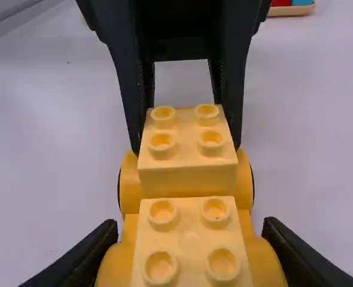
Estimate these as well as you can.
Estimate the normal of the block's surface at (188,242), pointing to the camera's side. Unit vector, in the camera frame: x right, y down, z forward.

(-0.07, -0.74, -0.66)

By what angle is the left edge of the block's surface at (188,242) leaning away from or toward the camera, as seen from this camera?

2° away

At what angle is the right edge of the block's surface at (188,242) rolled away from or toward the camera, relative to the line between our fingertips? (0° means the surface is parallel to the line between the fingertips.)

1° toward

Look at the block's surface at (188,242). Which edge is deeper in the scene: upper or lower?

Upper

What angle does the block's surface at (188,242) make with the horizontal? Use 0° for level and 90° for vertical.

1°

